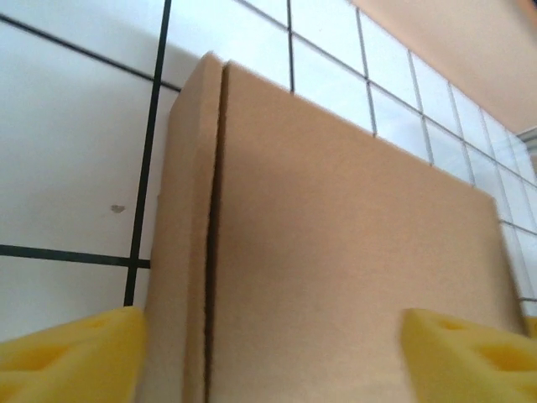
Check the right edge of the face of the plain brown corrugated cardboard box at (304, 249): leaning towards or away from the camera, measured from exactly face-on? Away.
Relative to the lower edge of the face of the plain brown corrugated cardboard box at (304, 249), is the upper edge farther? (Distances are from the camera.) Yes.
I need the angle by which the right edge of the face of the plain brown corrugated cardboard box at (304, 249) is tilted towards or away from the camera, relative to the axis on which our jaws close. 36° away.
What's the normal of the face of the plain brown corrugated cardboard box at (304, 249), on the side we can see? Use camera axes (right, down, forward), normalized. [0.59, -0.27, -0.76]
